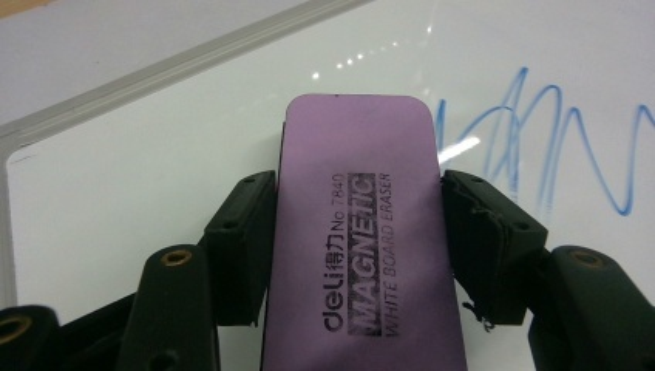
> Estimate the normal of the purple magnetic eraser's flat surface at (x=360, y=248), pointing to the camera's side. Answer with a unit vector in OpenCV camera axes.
[0.00, -0.44, -0.90]
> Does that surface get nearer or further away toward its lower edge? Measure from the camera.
Nearer.
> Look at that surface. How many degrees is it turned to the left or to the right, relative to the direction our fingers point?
0 degrees.
